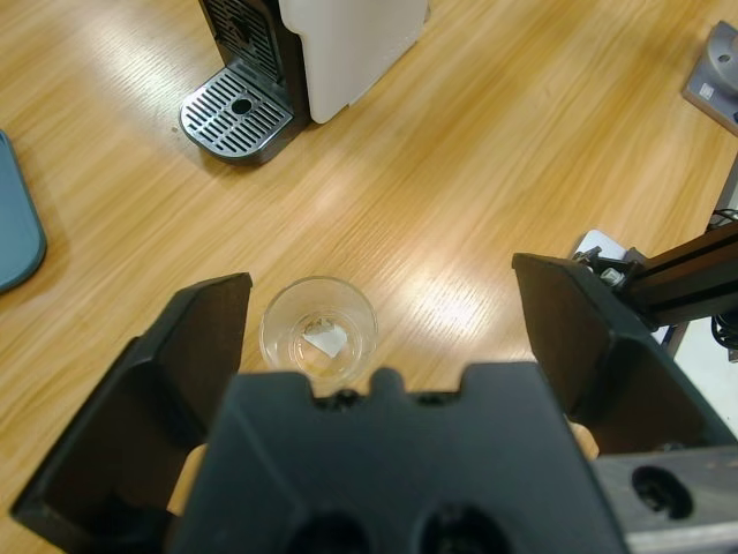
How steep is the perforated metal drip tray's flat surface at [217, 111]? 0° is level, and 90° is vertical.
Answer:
1 degree
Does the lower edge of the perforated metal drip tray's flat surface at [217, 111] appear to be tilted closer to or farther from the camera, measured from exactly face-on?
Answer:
closer
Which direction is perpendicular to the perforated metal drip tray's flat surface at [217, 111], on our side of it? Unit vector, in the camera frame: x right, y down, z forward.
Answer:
(0.09, -0.29, -0.95)
